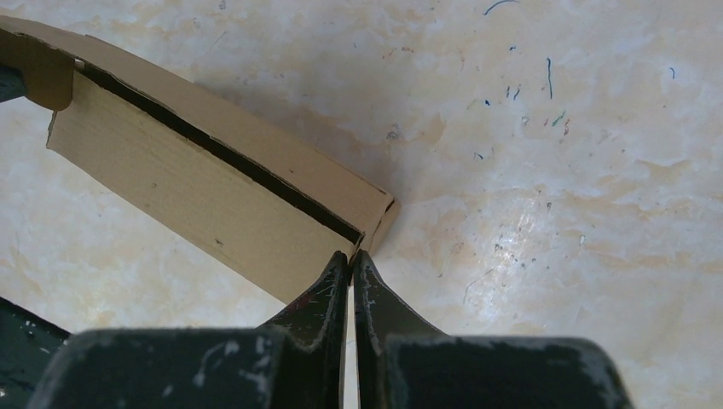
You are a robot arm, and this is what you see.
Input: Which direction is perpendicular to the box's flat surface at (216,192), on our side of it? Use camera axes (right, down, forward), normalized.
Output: (-0.27, 0.25, -0.93)
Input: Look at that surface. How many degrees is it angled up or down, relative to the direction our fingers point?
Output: 34 degrees up
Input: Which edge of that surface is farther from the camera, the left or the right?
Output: Left
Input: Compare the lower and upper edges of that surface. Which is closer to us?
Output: Upper
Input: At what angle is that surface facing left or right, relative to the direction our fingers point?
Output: 19 degrees left
